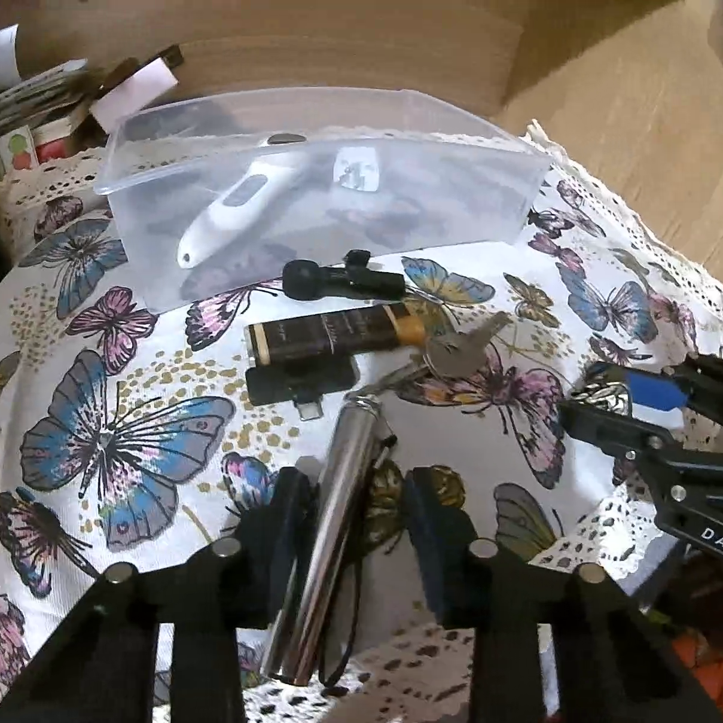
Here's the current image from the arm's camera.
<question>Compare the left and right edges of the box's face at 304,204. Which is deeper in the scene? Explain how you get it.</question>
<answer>Normal (right, down, forward): x=0.46, y=0.77, z=-0.44
Result: the right edge</answer>
